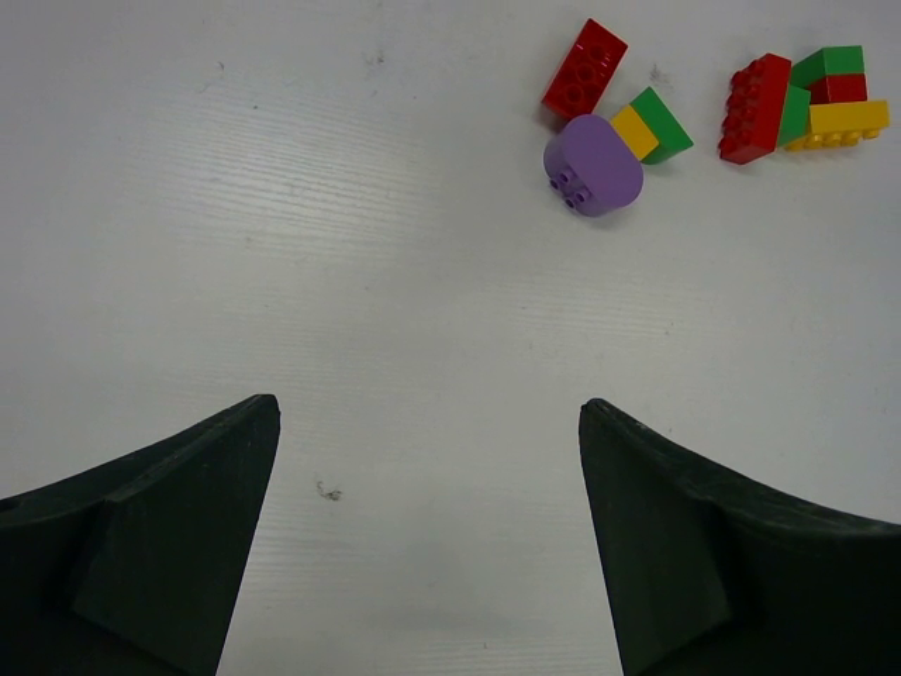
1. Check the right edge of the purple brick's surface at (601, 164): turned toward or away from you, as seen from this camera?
away
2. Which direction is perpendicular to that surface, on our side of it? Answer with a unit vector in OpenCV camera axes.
x=0.18, y=0.03, z=-0.98
